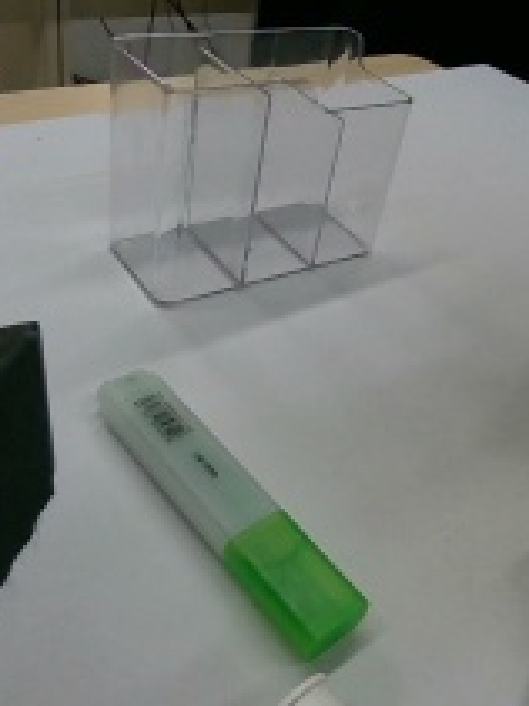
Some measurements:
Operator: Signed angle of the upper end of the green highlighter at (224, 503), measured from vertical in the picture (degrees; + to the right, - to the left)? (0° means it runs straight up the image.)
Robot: -40
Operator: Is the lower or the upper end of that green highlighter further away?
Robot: Upper
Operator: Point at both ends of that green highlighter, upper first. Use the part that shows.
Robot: (116, 374) and (339, 640)
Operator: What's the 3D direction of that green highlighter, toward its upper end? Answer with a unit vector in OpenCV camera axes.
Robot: (-0.61, -0.57, 0.56)
